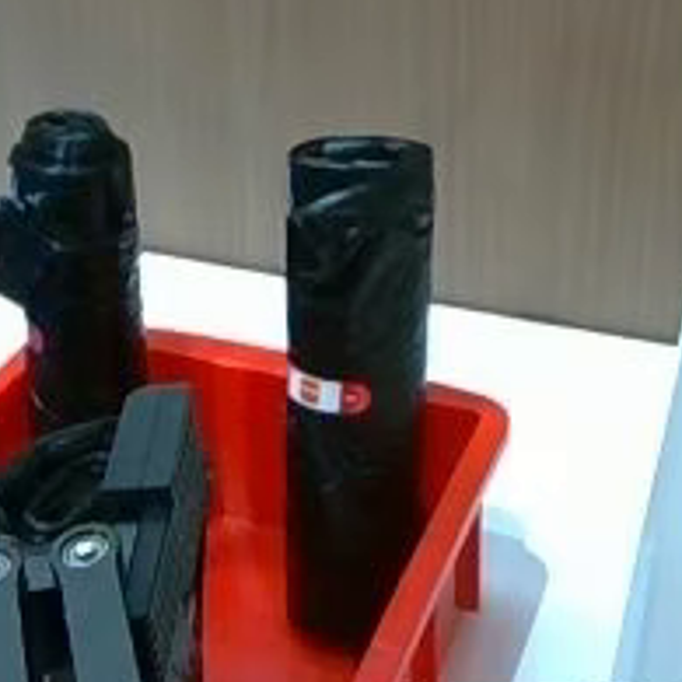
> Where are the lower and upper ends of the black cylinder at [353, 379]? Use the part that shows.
[343, 645] and [363, 137]
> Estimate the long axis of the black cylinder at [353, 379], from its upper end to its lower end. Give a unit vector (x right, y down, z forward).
[-0.03, 0.90, 0.43]
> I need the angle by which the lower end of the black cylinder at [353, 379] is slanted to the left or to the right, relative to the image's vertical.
2 deg left.
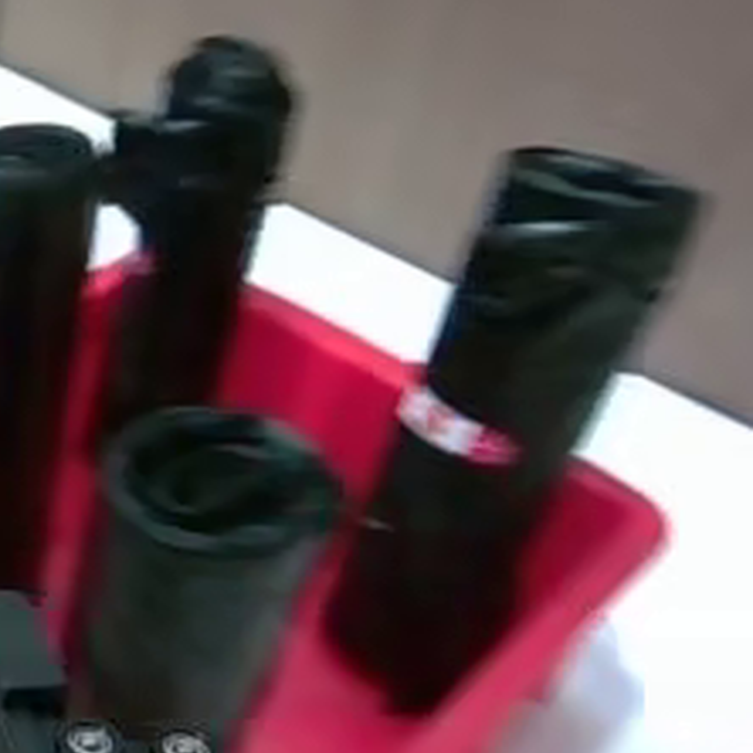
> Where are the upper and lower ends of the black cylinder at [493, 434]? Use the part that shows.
[612, 161] and [377, 698]
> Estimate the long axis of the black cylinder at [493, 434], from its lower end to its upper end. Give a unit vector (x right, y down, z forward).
[0.30, -0.83, -0.47]
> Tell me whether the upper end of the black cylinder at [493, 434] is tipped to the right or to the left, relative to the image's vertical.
Right.
